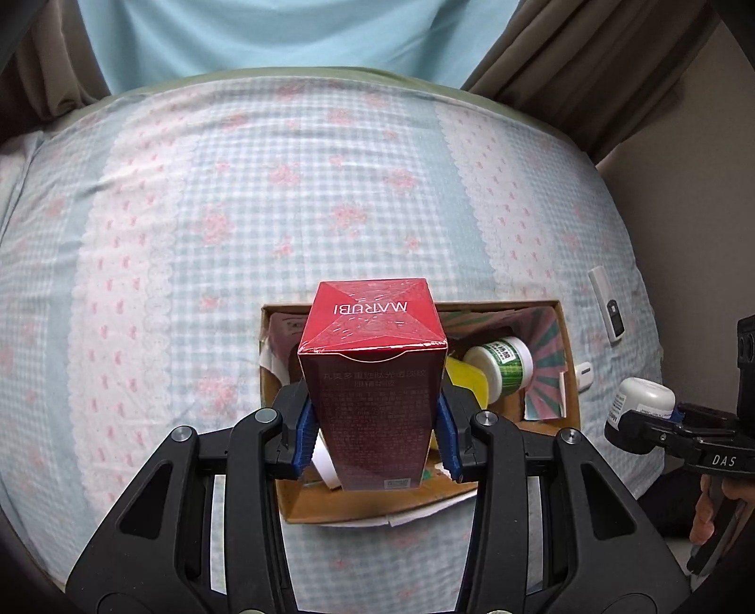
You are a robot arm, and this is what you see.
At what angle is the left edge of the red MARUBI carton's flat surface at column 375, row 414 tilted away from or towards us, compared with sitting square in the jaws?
towards us by 1°
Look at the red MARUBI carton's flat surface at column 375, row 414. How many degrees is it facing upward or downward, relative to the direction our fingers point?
downward by 14°
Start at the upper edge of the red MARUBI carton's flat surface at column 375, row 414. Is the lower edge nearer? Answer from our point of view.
no
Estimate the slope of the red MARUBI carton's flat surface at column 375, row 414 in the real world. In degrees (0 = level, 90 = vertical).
50°
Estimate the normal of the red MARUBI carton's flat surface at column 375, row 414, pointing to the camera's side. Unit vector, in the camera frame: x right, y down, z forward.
(0.02, 0.54, -0.84)
